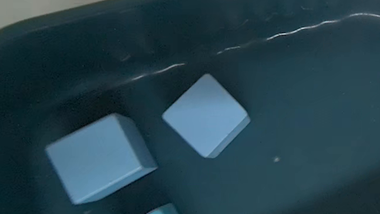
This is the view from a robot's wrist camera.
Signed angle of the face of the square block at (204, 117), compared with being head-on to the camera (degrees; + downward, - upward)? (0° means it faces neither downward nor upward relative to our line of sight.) -6
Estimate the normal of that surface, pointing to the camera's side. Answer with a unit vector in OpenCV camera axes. (-0.16, -0.12, -0.98)
